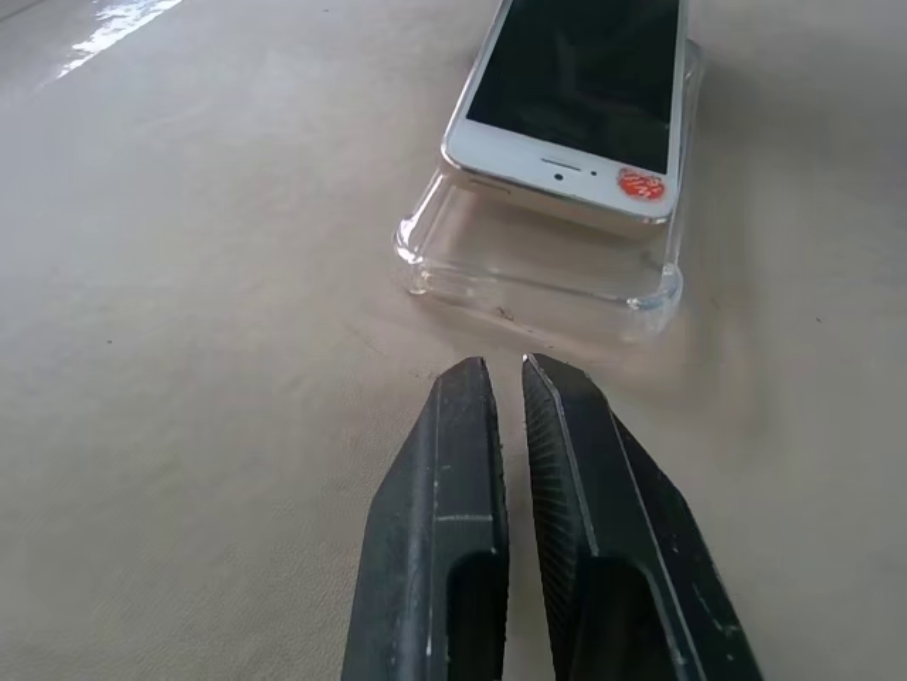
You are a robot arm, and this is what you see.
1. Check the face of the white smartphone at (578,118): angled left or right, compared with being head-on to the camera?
right
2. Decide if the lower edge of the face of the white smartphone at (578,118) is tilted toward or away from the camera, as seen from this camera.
toward the camera
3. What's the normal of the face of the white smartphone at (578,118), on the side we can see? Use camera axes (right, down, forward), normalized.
[0.07, -0.51, -0.86]
